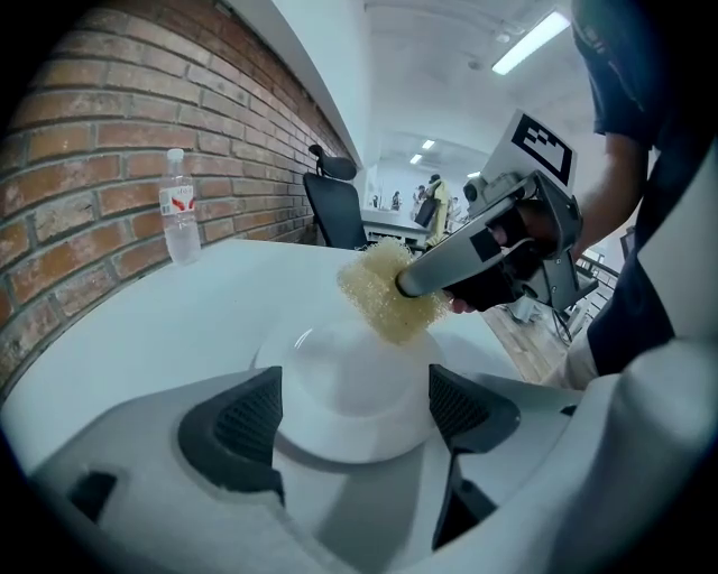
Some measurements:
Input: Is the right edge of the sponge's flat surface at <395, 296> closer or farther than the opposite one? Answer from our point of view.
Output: Farther
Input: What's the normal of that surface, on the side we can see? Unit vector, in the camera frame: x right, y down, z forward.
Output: (0.08, -0.03, -1.00)
